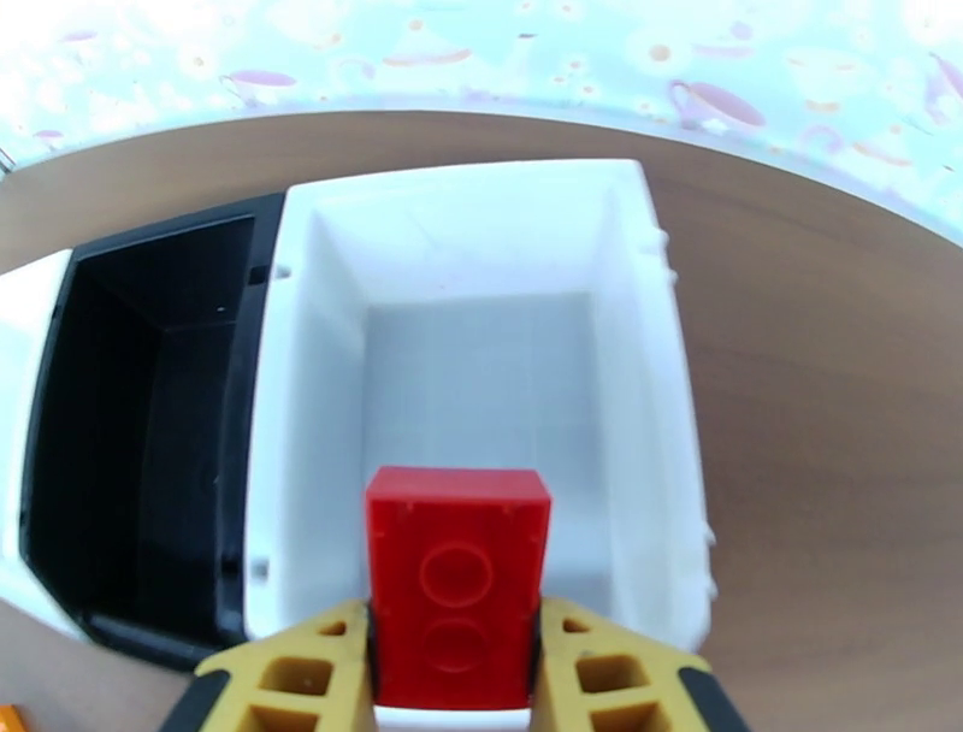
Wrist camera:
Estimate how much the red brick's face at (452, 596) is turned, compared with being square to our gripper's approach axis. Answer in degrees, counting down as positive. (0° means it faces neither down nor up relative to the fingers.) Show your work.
Normal (right, down, forward): x=0.04, y=0.05, z=-1.00
Fingers: x=-0.03, y=-0.45, z=0.89
Result: -24
